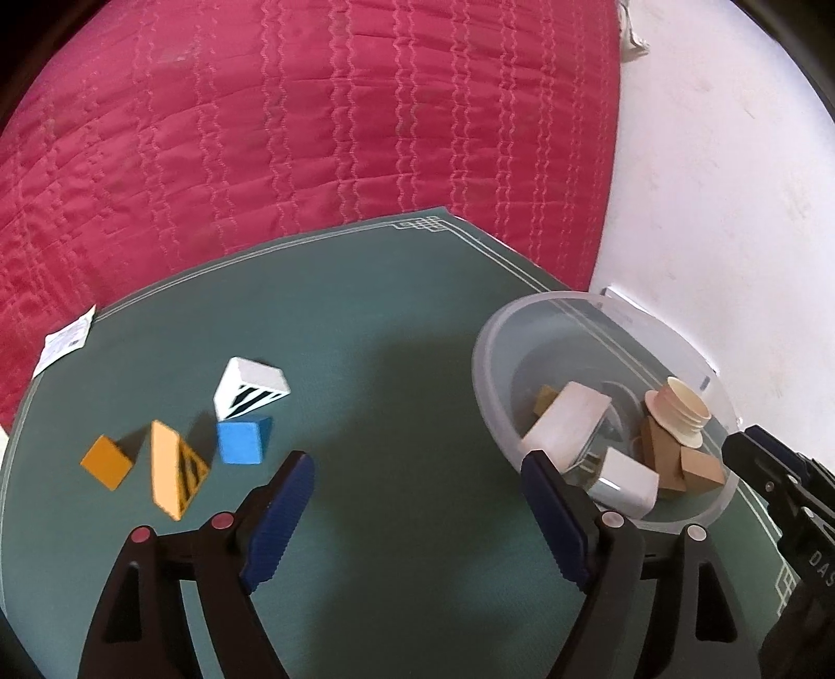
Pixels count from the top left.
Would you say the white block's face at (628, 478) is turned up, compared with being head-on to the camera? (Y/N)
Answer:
Y
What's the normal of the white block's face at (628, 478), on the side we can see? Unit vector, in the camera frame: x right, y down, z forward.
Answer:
(0.06, -0.73, -0.68)
